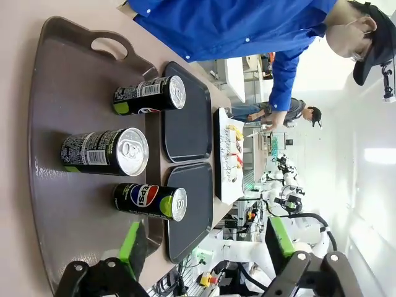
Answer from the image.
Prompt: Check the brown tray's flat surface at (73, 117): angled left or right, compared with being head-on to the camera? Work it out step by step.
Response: Normal (right, down, forward): [0.92, -0.04, -0.39]
Result: Right

